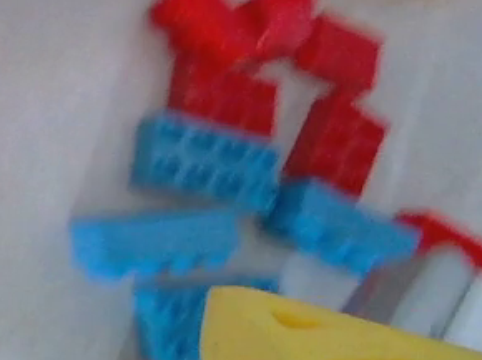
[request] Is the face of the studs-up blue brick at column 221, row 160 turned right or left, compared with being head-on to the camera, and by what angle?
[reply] Right by 31°.
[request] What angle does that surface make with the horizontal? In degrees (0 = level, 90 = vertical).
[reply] 3°.
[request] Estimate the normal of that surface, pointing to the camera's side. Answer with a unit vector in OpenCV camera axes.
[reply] [0.54, -0.03, -0.84]
